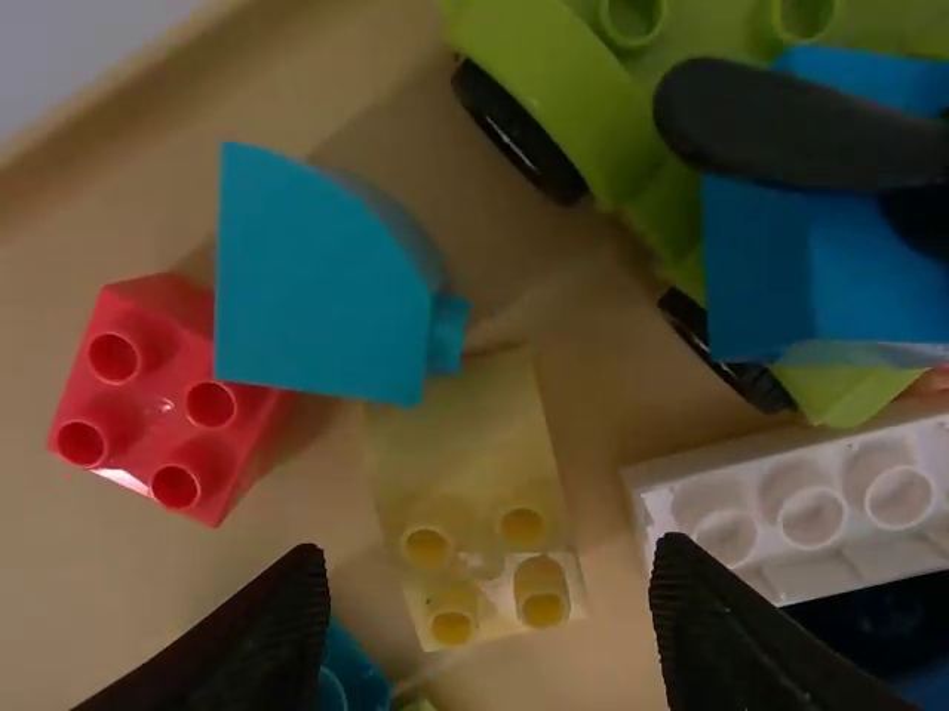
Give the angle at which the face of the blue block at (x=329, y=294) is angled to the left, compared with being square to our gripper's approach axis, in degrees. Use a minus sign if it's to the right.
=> -2
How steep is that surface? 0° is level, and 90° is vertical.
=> 3°
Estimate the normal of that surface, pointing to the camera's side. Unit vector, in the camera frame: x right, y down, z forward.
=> [0.01, 0.21, -0.98]
